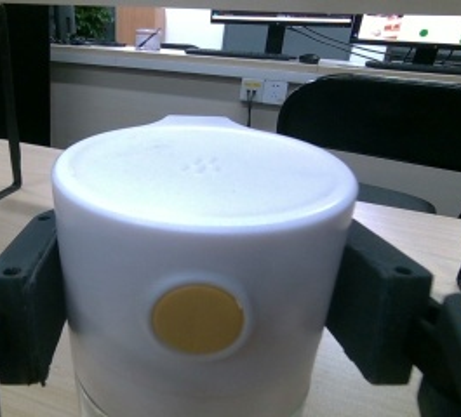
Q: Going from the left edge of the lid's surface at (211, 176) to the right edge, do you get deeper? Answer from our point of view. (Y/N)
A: Y
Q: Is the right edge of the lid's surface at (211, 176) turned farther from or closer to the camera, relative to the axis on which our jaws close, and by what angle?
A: Farther by 1°.
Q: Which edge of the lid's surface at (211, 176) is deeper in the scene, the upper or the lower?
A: Upper.
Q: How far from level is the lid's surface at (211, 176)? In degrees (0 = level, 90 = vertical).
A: 4°.
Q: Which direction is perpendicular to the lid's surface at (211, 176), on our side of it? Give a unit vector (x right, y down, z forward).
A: [0.12, -0.87, -0.48]
